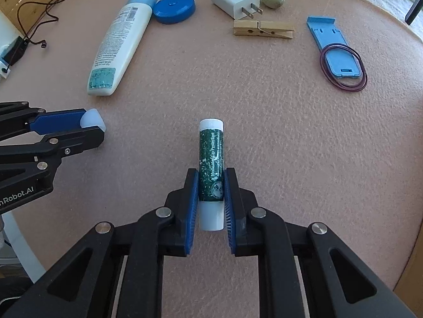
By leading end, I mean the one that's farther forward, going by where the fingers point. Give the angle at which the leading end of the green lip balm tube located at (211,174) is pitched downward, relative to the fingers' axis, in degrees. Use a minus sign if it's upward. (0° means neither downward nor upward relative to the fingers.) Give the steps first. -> Ends: upper (211,118); lower (210,230)
Axis, lower to upper (right, down, forward): [0.01, -0.99, 0.11]
Fingers: [-0.01, -0.43, 0.90]
Result: -58
